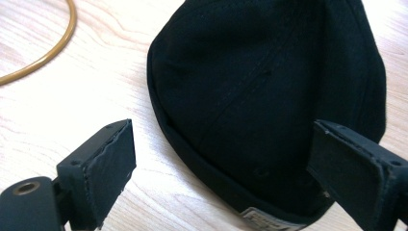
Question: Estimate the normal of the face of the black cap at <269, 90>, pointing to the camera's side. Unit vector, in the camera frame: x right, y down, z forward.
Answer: (-0.28, 0.06, -0.96)

